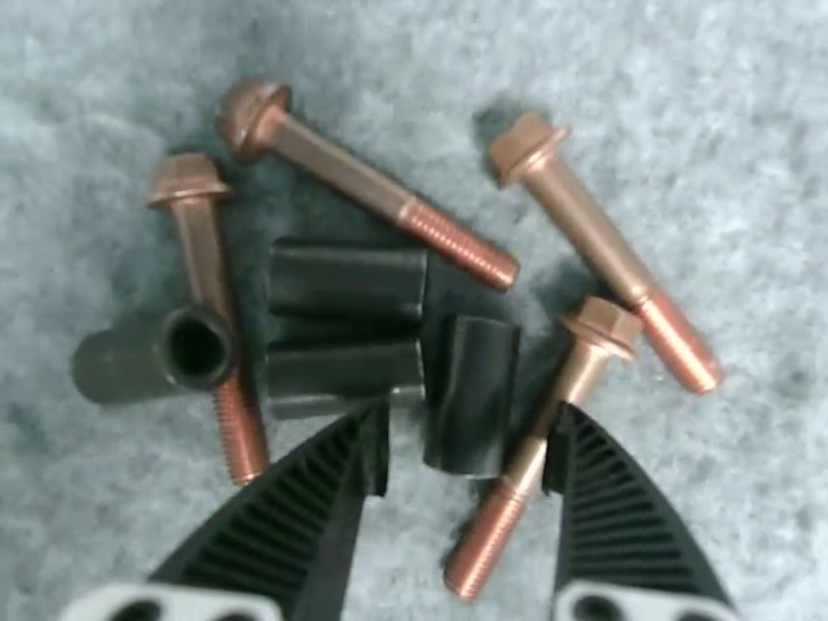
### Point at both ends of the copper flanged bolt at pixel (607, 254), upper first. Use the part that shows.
(507, 128) and (714, 387)

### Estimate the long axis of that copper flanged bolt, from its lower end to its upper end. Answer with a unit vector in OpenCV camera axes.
(-0.64, -0.77, -0.05)

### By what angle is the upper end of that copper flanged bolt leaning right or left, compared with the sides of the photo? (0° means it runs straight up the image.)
39 deg left.

